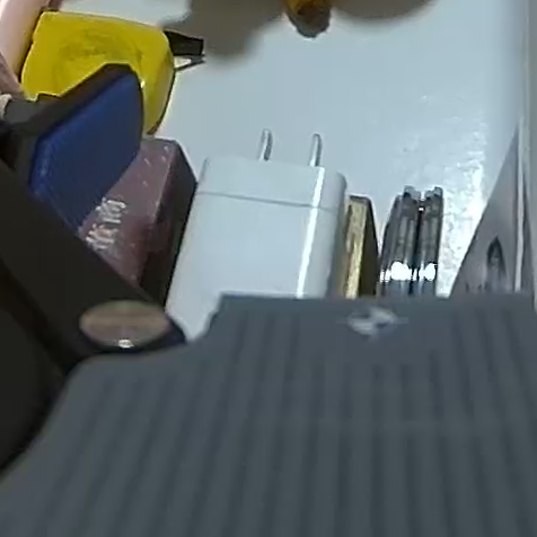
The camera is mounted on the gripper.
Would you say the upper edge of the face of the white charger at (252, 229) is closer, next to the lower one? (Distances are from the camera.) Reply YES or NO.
NO

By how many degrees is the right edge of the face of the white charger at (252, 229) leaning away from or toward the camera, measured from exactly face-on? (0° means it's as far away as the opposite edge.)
11 deg toward the camera

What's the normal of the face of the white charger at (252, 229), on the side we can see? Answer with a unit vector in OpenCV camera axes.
(-0.17, -0.30, -0.94)

